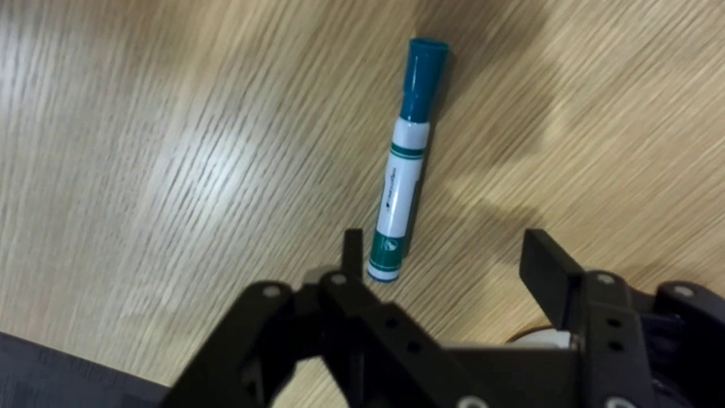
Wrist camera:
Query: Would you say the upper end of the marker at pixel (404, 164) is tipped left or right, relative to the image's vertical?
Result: right
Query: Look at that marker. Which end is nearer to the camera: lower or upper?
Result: upper
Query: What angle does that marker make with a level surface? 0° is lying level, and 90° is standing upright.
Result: 2 degrees
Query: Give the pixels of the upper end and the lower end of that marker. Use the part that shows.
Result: (429, 39) and (381, 281)
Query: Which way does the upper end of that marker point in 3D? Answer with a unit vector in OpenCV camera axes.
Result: x=0.13, y=-0.87, z=-0.48
